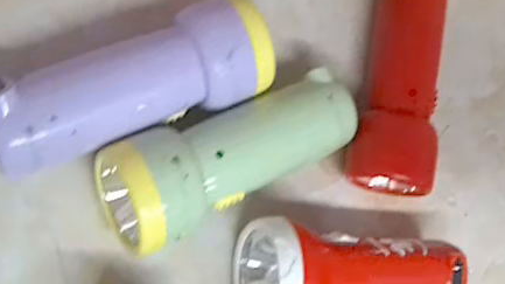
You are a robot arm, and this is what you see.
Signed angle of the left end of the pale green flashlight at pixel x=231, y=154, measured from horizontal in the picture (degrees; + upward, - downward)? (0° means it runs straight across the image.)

-27

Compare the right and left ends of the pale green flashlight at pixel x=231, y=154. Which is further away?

the right end

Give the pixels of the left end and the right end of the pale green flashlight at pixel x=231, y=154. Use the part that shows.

x=107, y=218 and x=350, y=94

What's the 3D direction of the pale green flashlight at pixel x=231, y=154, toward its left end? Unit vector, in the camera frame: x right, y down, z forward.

x=-0.77, y=0.37, z=-0.52

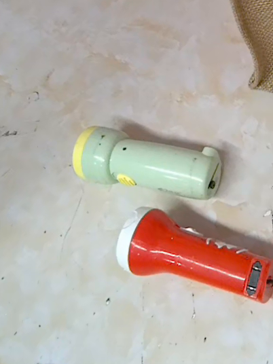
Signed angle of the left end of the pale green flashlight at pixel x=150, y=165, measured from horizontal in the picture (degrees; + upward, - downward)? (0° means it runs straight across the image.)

12

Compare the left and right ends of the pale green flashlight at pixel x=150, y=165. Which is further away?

the left end

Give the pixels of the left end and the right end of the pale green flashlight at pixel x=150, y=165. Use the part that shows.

x=73, y=149 and x=220, y=180

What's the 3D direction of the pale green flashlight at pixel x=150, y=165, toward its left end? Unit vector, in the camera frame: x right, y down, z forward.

x=-0.85, y=-0.20, z=0.49

